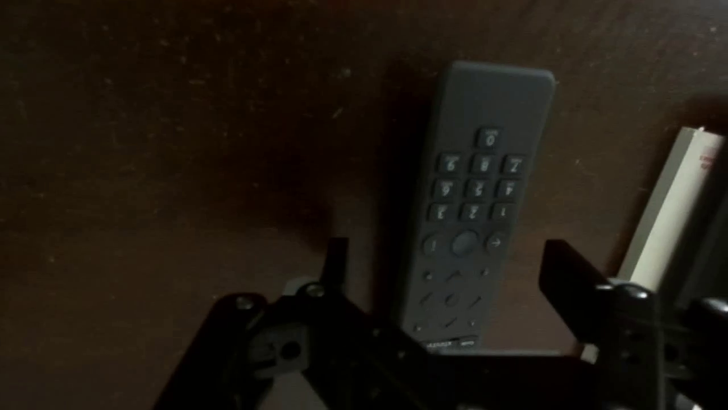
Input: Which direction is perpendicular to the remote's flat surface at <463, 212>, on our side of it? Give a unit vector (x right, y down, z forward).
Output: [0.27, 0.39, -0.88]
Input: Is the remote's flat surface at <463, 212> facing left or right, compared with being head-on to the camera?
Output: right
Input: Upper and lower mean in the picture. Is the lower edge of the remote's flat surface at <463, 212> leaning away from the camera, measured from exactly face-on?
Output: yes
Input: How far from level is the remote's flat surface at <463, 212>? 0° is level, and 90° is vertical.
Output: 3 degrees
